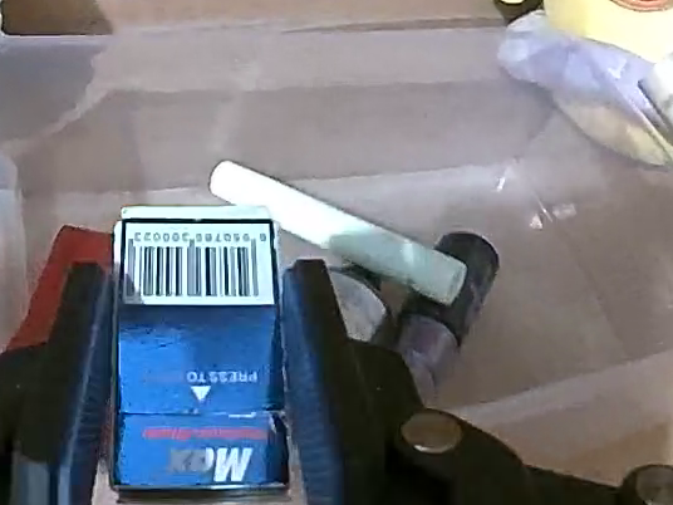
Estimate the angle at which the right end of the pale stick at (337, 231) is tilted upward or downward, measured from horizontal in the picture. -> 26° downward
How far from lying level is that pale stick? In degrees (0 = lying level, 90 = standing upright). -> 14°
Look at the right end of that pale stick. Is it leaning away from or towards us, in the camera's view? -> towards us
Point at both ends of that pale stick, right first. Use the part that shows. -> (460, 289) and (213, 170)
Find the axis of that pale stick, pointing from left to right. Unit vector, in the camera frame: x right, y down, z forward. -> (0.82, 0.41, -0.40)
